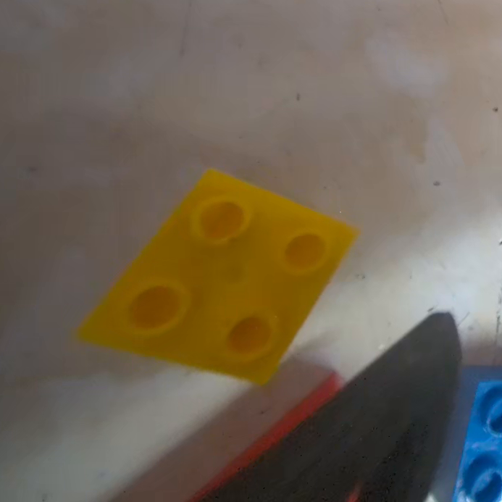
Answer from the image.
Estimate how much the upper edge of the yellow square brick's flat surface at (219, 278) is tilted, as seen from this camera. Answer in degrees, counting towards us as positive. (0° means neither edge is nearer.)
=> 4
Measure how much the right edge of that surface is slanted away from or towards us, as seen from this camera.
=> Towards by 4 deg
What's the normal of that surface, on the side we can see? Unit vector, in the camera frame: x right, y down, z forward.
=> [-0.04, 0.04, -1.00]
